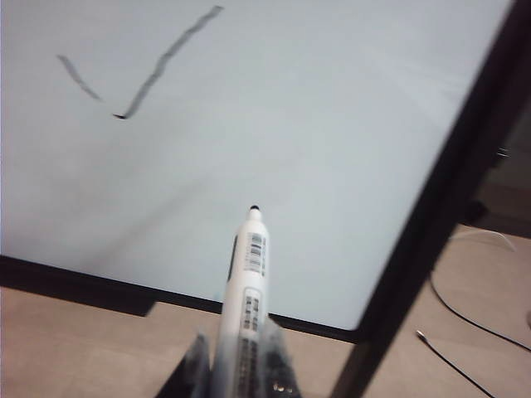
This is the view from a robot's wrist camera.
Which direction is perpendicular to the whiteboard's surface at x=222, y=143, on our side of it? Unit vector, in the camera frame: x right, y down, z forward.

x=-0.12, y=0.46, z=-0.88

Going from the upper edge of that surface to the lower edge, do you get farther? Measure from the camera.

Yes

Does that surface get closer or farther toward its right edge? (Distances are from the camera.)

Closer

